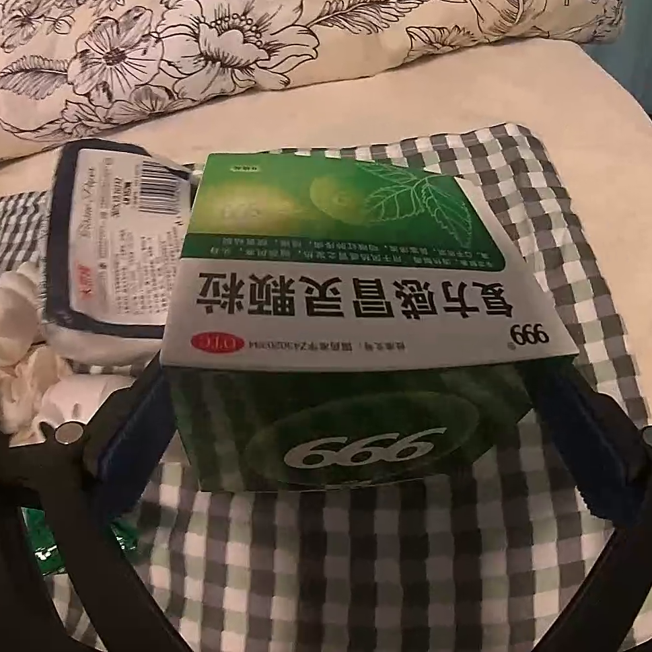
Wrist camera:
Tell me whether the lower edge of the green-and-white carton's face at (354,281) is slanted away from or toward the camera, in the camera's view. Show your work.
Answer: Normal (right, down, forward): x=0.14, y=-0.62, z=-0.78
Result: toward
